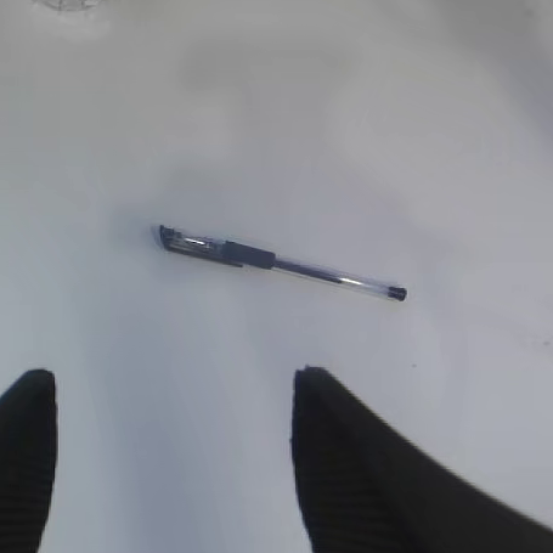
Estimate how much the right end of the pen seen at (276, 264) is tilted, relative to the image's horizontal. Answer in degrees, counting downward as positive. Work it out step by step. Ends: right (407, 294); left (157, 236)
Result: 13
